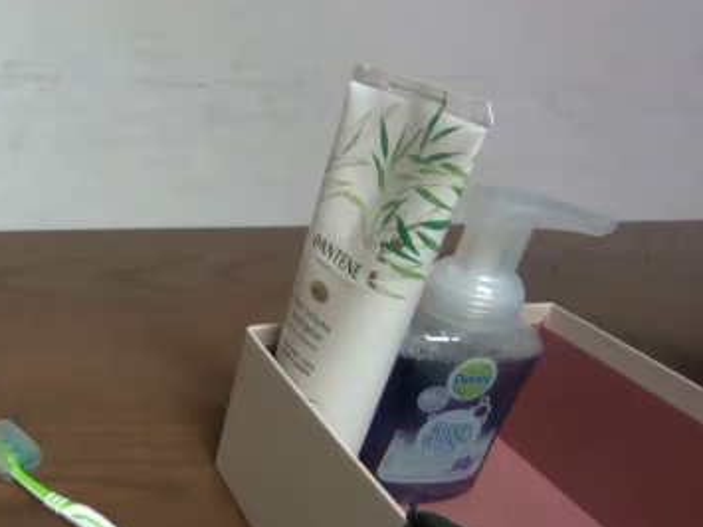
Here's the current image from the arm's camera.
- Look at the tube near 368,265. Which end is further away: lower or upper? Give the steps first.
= Ends: upper 425,70; lower 316,441
Axis, lower to upper (right, down, forward): (0.23, -0.94, -0.24)
Result: the lower end
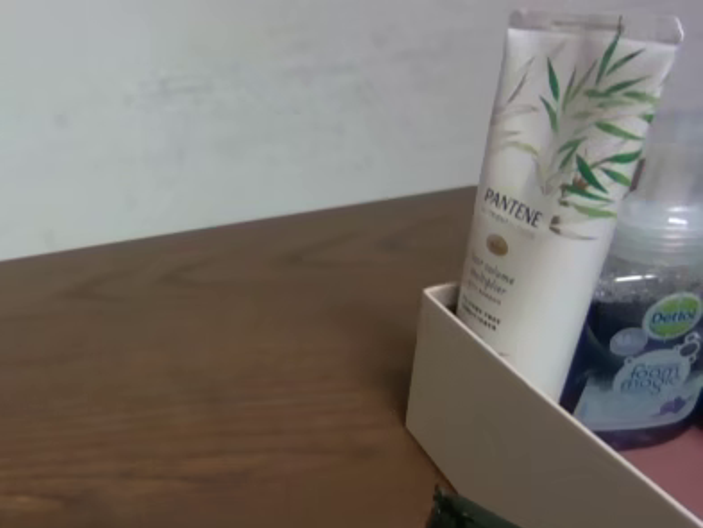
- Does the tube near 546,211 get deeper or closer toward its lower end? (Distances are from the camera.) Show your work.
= Ends: lower 511,391; upper 587,3
Axis, upper to lower (right, down, forward): (-0.04, 0.95, 0.31)
Result: deeper
